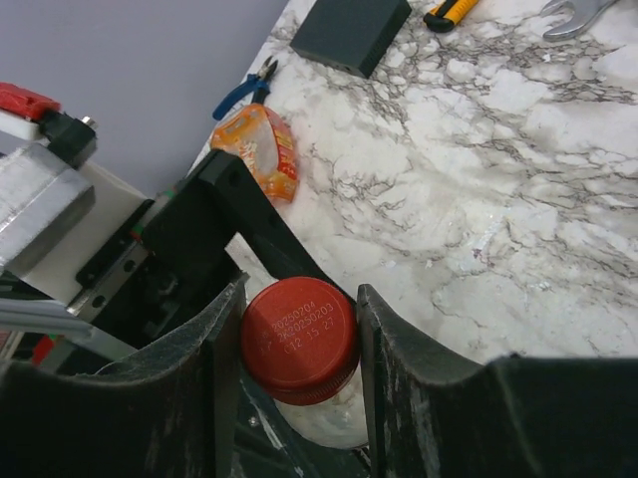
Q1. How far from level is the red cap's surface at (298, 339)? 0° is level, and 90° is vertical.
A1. 31°

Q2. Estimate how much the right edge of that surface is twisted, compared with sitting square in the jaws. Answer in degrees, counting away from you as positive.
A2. -7

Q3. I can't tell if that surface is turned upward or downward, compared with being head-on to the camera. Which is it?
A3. up

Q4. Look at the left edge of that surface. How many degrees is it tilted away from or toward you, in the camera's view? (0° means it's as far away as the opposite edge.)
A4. 12° away

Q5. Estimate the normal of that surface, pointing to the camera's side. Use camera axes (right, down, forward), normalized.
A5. x=-0.15, y=-0.55, z=-0.82

